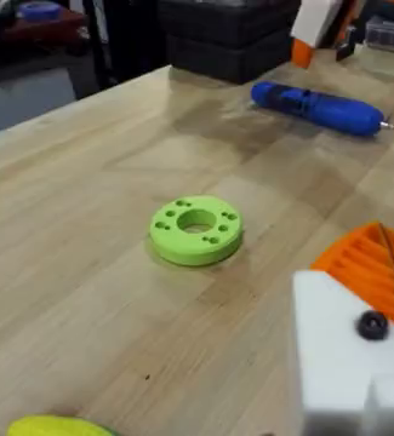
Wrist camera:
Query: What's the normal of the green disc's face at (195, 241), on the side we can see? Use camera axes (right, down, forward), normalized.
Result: (-0.07, -0.78, -0.62)
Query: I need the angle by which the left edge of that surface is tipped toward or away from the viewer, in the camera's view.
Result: 7° away.
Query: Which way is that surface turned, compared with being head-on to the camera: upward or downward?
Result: Up.
